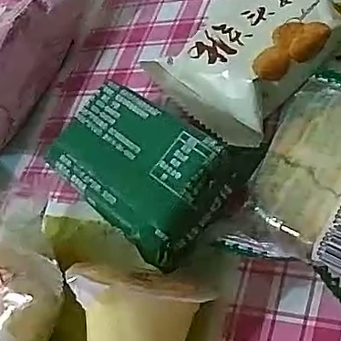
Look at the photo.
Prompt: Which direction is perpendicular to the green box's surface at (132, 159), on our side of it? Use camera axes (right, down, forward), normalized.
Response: (-0.45, -0.43, -0.79)

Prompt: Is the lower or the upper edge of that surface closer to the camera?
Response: The lower edge

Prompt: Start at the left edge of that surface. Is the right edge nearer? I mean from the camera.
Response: Yes

